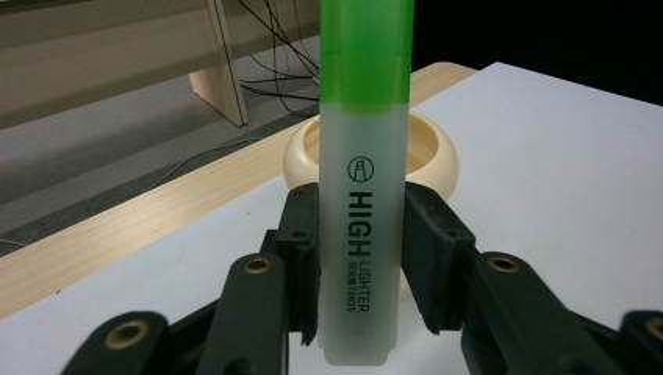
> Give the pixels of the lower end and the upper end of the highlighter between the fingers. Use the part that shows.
(355, 366) and (370, 0)
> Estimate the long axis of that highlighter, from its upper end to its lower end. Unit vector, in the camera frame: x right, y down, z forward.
(-0.02, 0.97, 0.23)
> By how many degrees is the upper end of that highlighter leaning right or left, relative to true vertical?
0°
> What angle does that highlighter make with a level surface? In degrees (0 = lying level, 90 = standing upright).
60°
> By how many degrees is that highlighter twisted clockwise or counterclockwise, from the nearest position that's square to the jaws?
1° clockwise
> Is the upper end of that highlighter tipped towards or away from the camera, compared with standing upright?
away
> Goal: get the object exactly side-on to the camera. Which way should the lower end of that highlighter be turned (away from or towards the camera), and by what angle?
turn it 16° towards the camera
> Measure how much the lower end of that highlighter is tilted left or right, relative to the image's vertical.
2° left
